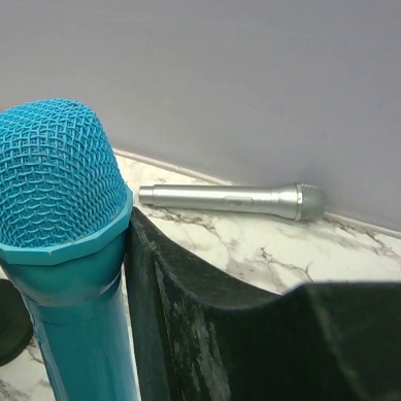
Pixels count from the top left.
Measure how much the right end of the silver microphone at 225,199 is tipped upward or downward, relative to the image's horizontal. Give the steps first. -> Ends: right 326,204; left 138,194
Result: down by 3 degrees
